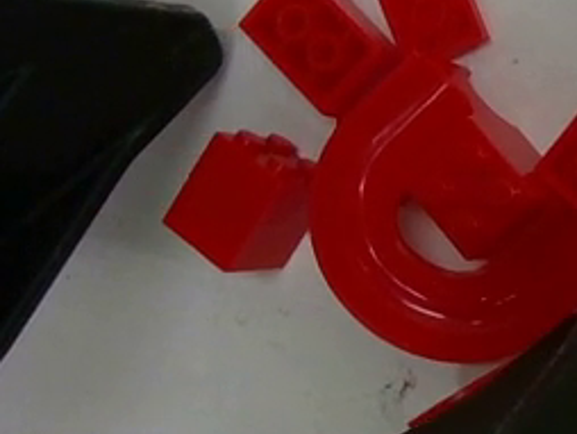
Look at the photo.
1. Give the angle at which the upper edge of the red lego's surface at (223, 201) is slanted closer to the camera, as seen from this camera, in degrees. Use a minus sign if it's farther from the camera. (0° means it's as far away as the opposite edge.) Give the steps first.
Normal (right, down, forward): [-0.53, 0.00, -0.85]
Result: -1
